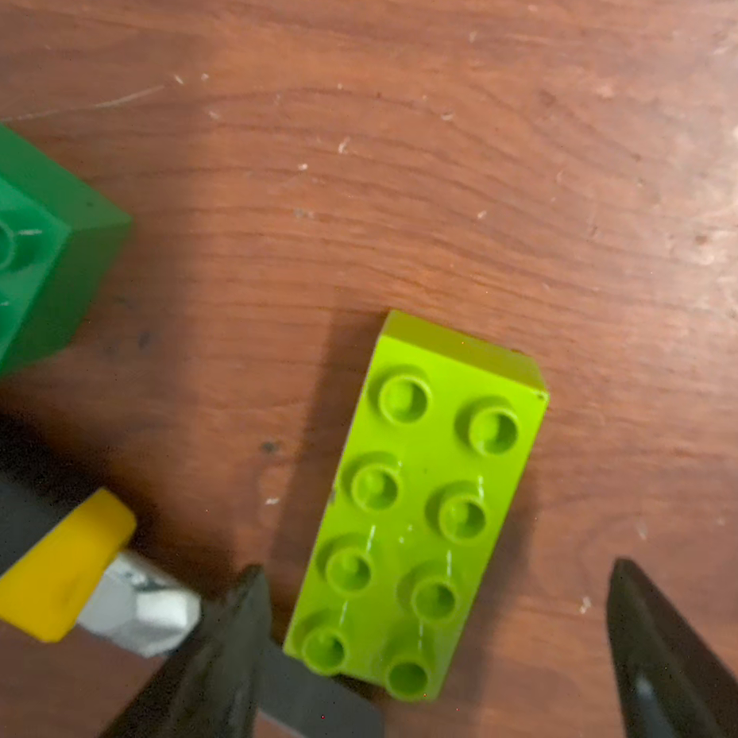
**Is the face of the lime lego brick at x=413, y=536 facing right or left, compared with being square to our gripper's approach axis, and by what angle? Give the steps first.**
Normal (right, down, forward): [-0.17, 0.32, -0.93]
Fingers: [0.12, -0.59, 0.80]
Result: left by 2 degrees

